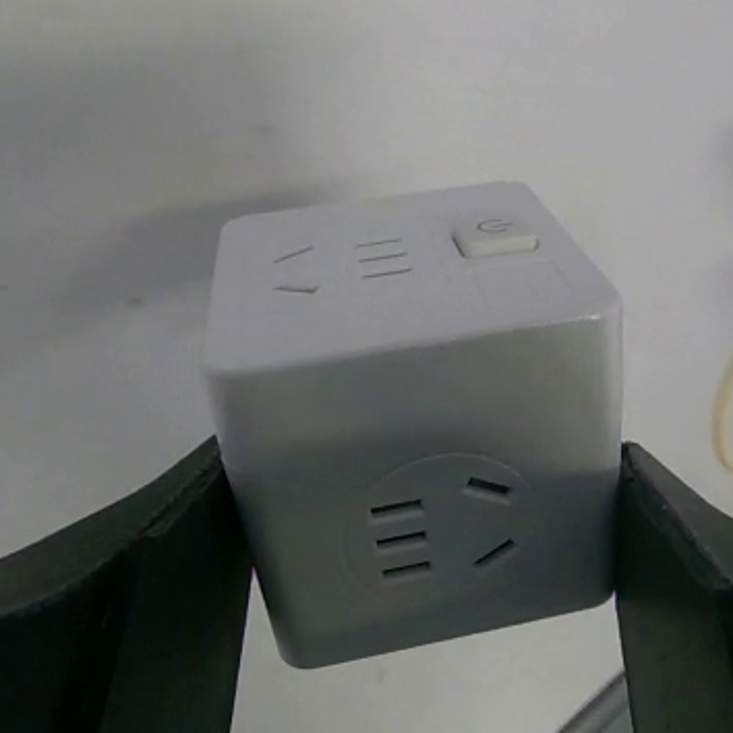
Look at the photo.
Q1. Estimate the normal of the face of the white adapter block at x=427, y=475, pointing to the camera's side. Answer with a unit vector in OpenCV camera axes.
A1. (0.07, 0.45, -0.89)

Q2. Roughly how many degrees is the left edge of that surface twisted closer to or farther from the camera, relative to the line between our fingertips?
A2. 12° closer.

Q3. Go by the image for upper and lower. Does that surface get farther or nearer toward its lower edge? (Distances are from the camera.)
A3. Farther.

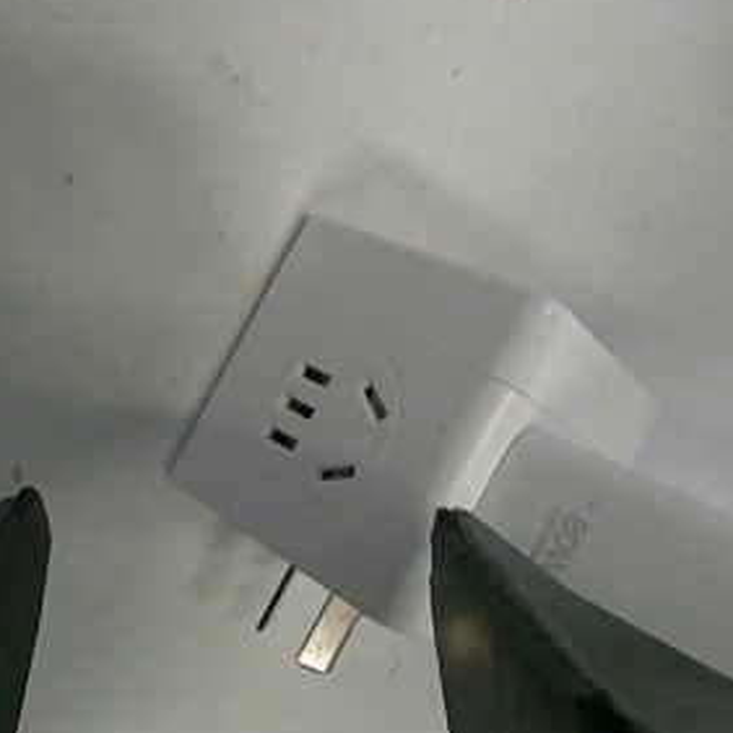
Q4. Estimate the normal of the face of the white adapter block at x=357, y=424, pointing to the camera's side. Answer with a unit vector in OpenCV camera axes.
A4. (-0.54, -0.34, -0.77)

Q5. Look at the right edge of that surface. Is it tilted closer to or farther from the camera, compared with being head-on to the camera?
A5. Closer.

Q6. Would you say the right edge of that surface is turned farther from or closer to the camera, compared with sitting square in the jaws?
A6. Closer.

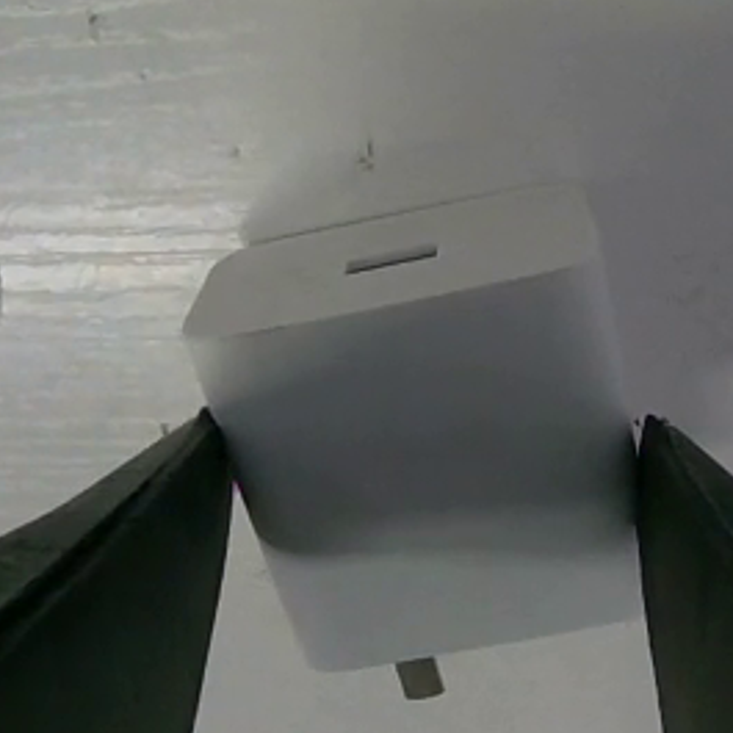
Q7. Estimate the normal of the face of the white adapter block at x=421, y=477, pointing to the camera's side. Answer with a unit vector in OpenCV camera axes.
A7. (-0.08, 0.49, -0.87)

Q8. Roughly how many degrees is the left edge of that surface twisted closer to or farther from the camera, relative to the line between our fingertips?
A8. 1° closer.

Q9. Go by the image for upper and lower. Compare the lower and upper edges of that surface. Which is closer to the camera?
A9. Upper.

